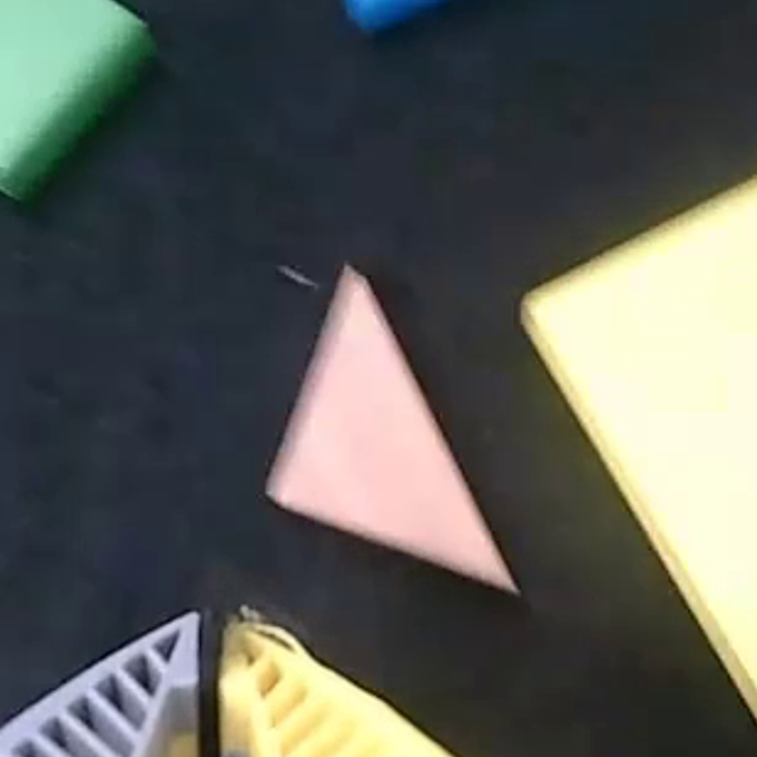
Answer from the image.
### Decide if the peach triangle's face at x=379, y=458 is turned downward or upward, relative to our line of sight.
upward

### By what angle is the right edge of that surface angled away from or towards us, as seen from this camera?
4 deg towards us

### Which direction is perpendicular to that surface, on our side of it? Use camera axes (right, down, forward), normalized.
(-0.07, -0.33, -0.94)

